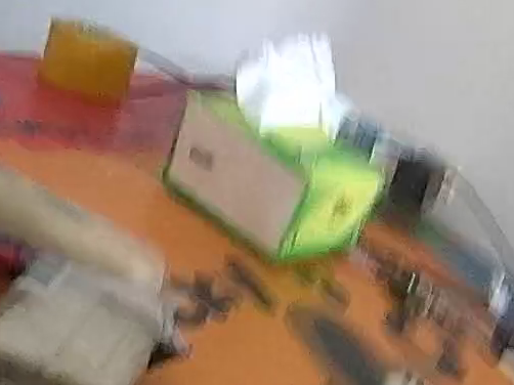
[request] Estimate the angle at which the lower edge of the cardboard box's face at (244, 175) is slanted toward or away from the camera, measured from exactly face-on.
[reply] 2° away
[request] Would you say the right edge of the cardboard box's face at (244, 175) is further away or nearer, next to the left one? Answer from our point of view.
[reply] nearer
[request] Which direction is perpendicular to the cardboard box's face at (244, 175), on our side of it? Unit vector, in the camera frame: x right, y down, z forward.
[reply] [-0.49, 0.04, -0.87]
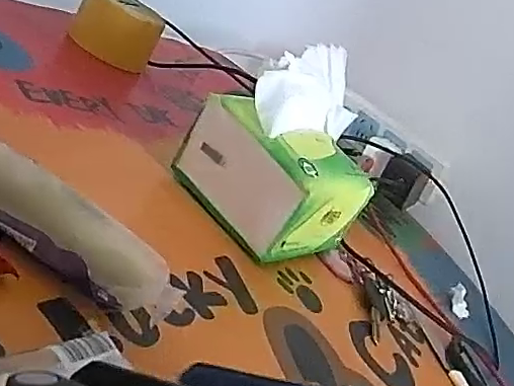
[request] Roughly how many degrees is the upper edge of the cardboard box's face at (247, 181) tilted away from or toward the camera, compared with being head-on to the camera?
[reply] 1° toward
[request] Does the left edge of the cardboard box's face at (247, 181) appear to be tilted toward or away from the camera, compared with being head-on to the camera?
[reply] away
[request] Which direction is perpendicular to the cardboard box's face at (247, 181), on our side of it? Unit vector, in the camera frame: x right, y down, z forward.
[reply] [-0.47, 0.02, -0.88]
